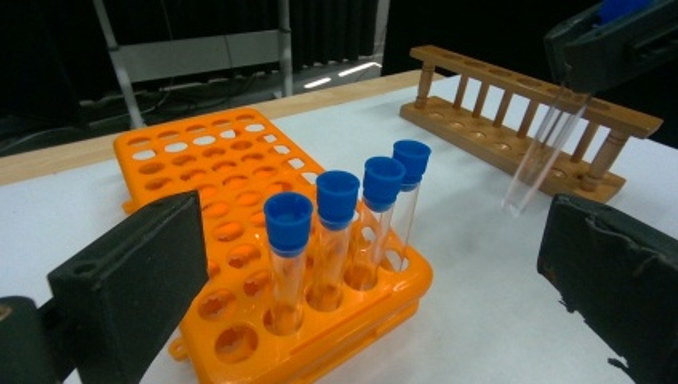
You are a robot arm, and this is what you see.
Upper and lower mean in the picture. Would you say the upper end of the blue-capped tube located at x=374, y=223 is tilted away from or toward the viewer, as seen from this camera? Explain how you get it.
Ends: upper x=388, y=157; lower x=360, y=290
Axis, lower to upper (right, down, forward): [0.08, -0.75, -0.66]
Result: Toward
